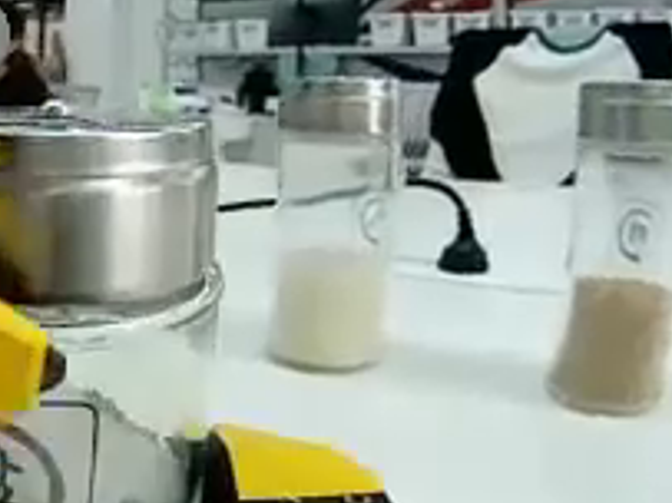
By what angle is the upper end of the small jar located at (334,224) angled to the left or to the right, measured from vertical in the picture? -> to the right by 3 deg
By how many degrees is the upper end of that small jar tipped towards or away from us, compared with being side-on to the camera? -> towards us by 8 deg
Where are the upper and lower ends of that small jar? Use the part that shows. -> (337,77) and (323,370)
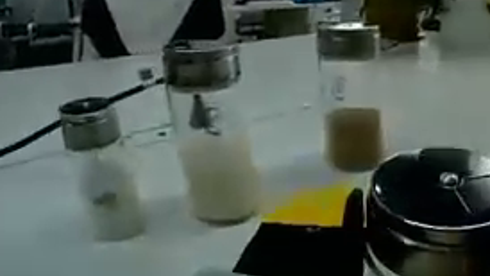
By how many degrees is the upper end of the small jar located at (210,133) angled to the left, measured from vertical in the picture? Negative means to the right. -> 10
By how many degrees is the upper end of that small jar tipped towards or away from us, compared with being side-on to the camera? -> towards us by 22 deg
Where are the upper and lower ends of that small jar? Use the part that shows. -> (198,42) and (232,222)
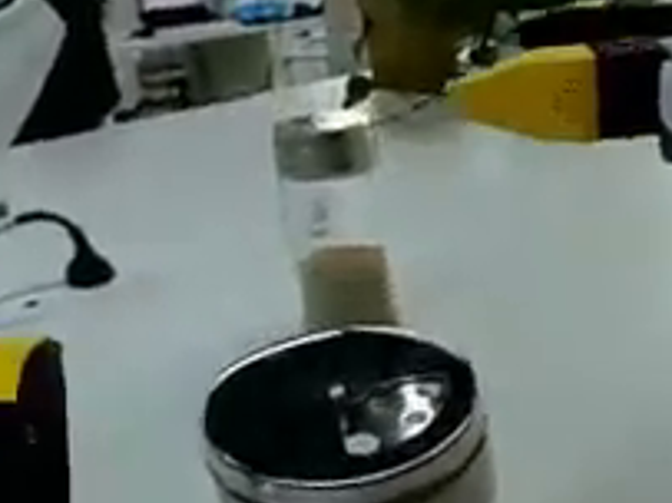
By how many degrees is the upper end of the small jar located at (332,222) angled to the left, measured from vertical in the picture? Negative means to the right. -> 11
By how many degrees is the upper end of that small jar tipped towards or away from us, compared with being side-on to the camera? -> towards us by 21 deg
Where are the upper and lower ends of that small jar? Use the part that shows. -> (312,114) and (355,329)
